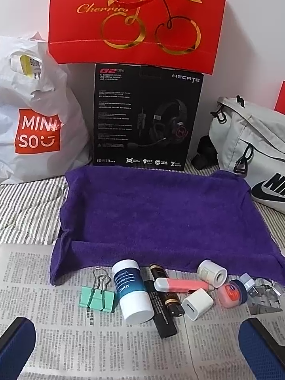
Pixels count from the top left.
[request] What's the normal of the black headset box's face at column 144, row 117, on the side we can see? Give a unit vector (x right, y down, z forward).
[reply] (0.08, 0.56, -0.82)
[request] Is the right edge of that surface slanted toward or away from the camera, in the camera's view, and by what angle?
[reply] away from the camera by 5 degrees
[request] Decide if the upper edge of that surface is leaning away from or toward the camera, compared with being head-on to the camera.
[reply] toward the camera
